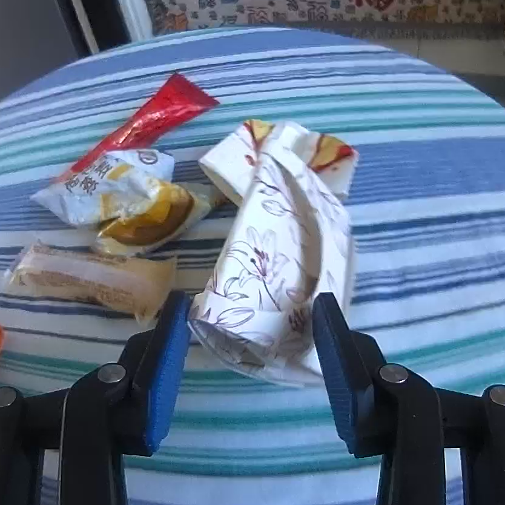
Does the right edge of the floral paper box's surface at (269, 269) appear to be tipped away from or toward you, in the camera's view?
Away from me.
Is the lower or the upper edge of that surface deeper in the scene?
The upper edge.
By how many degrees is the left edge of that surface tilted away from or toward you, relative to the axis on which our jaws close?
18 degrees toward me.
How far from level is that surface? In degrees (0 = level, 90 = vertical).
26 degrees.
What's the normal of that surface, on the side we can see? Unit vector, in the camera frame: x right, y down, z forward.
(0.33, -0.42, -0.85)
